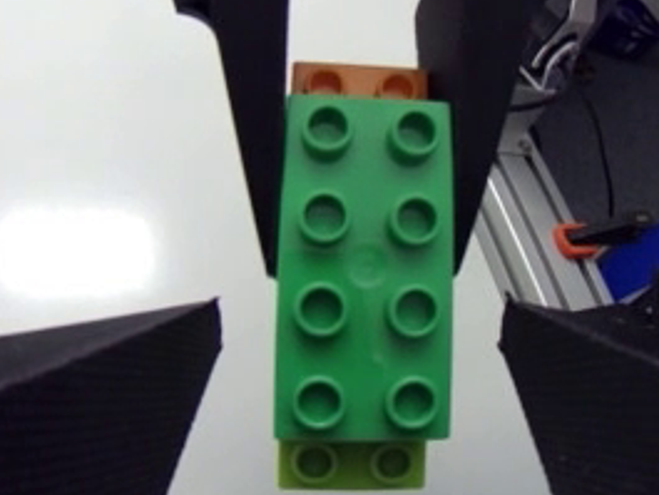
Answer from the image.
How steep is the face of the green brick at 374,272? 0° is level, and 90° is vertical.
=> 34°
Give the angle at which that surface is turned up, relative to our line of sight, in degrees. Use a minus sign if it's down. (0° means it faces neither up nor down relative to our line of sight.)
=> 3
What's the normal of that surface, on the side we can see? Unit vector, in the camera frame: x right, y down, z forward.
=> x=-0.01, y=-0.10, z=-0.99
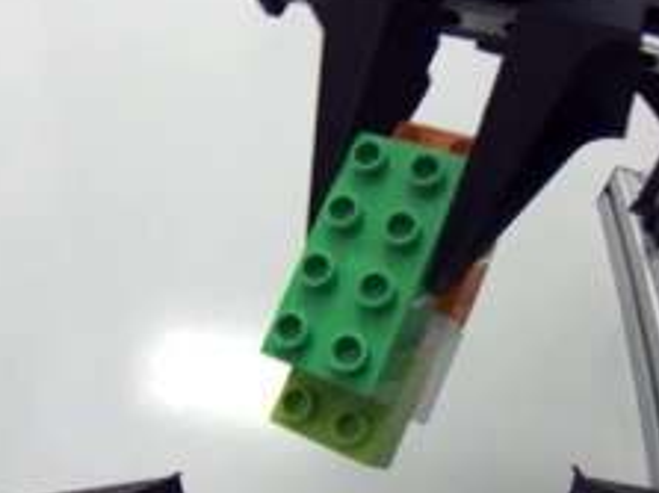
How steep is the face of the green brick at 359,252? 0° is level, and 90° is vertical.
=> 32°
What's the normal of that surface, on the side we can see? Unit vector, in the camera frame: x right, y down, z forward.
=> x=-0.28, y=-0.34, z=-0.90
